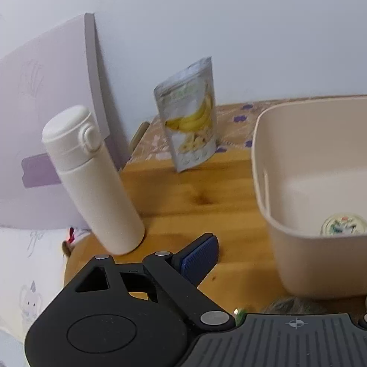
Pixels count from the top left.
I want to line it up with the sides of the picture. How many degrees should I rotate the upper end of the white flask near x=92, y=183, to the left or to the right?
turn it to the right by 24 deg
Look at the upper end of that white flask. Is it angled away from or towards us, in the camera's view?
towards us
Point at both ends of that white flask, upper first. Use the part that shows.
x=64, y=110 and x=129, y=253
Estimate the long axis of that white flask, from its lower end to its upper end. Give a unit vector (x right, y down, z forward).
(-0.21, -0.77, -0.60)
